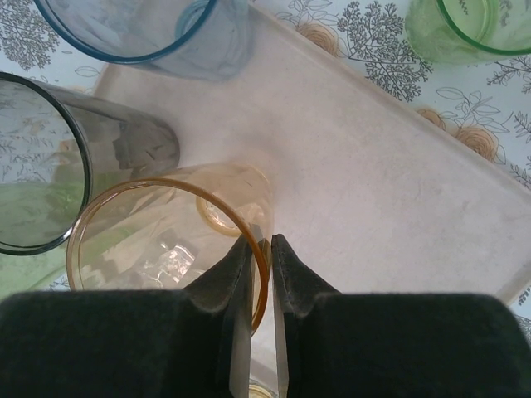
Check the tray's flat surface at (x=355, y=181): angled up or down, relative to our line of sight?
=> down
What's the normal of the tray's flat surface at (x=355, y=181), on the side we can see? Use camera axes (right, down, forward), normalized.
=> x=-0.12, y=0.21, z=-0.97
